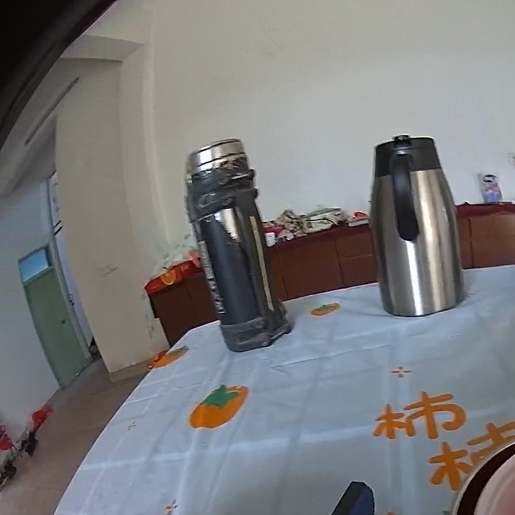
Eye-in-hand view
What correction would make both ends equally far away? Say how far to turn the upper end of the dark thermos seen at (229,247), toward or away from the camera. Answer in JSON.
{"turn": "away", "degrees": 1}

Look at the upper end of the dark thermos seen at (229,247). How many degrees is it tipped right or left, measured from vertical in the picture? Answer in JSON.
{"direction": "left", "degrees": 14}

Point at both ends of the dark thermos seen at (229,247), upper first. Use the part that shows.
(211,143) and (260,349)

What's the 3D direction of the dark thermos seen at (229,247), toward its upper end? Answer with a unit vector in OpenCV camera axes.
x=-0.29, y=-0.95, z=-0.07

